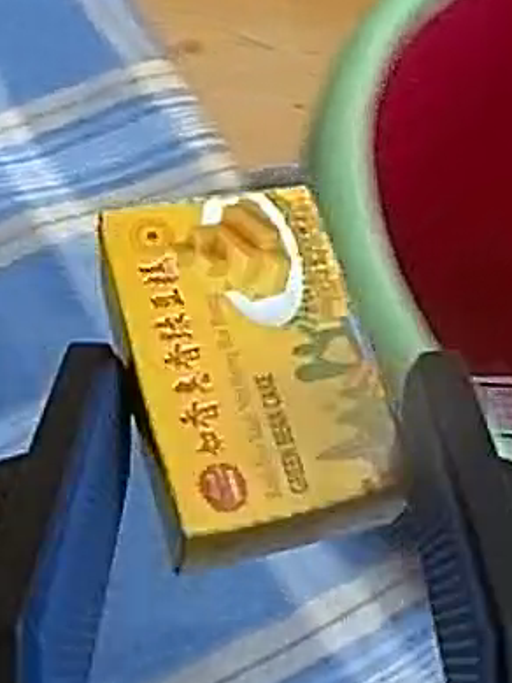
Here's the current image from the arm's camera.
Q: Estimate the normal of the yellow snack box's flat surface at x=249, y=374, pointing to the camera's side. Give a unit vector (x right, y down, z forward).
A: [0.11, -0.41, -0.91]
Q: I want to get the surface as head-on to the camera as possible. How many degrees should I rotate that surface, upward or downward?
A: turn it down by 22 deg
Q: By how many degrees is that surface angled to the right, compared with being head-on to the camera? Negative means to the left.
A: 6
